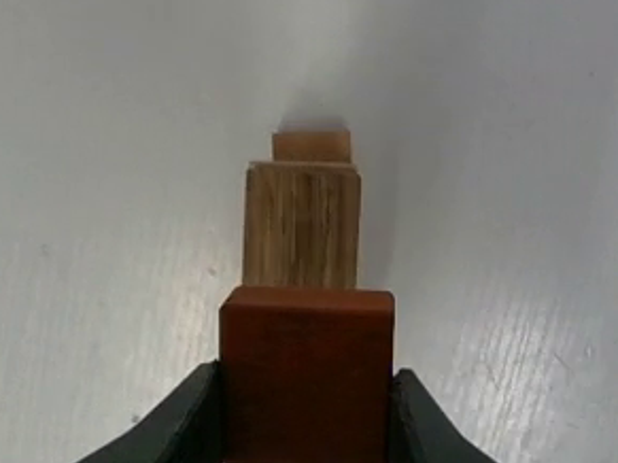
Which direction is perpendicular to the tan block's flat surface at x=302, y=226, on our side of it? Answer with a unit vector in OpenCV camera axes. [-0.06, 0.09, -0.99]
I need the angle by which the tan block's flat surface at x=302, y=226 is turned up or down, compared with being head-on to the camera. 5 deg down
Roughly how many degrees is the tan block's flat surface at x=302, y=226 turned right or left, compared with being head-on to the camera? 4 deg left
